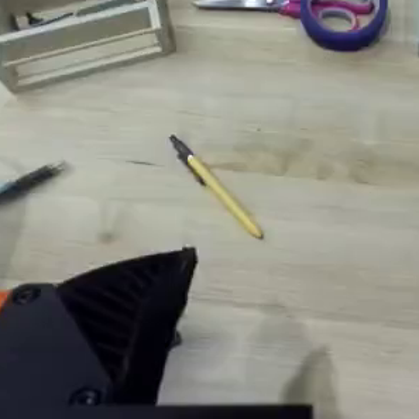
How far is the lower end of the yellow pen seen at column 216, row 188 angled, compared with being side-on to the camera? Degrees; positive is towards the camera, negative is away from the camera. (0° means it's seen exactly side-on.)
26

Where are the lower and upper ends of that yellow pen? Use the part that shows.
column 261, row 237 and column 169, row 137

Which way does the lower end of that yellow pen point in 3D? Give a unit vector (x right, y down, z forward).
x=0.60, y=0.68, z=-0.42

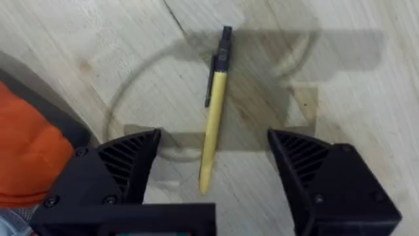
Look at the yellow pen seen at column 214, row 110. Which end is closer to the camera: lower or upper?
upper

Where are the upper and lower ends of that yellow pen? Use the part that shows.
column 225, row 25 and column 203, row 194

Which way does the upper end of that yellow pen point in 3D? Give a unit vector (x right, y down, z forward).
x=0.12, y=-0.94, z=-0.31

